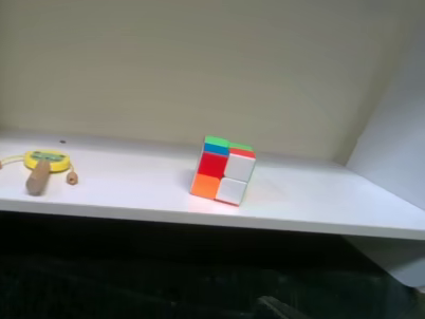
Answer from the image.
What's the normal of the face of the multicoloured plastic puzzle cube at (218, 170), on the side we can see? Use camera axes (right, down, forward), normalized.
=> (0.01, 0.43, -0.91)
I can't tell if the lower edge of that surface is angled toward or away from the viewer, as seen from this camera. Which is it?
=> away
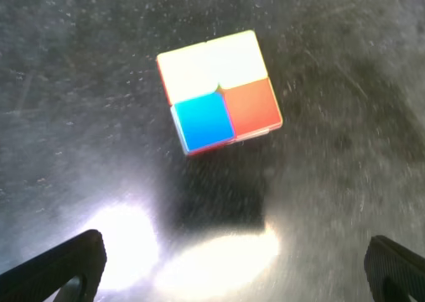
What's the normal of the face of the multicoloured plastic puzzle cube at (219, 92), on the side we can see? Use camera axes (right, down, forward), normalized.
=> (0.04, -0.05, -1.00)
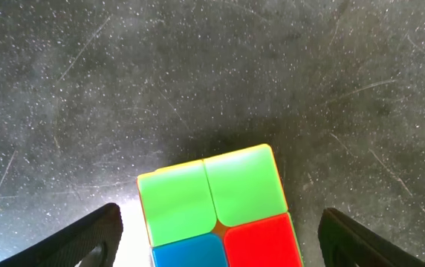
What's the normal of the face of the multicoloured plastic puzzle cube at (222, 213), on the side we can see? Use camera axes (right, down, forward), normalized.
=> (-0.01, -0.12, -0.99)
